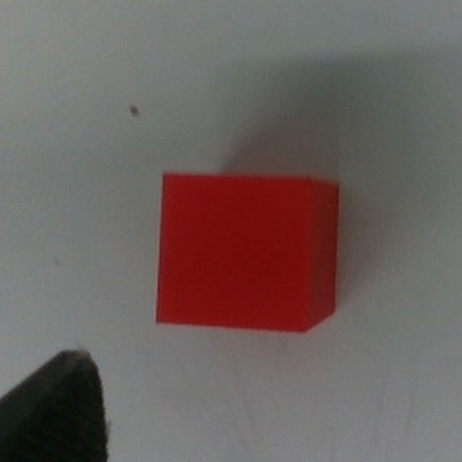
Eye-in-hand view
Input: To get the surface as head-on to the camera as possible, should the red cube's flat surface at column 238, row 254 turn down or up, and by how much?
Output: turn it 2° up
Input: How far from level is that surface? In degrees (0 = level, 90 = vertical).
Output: 1°
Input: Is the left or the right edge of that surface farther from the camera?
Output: left
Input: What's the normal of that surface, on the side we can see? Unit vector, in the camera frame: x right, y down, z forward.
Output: x=-0.29, y=0.01, z=-0.96
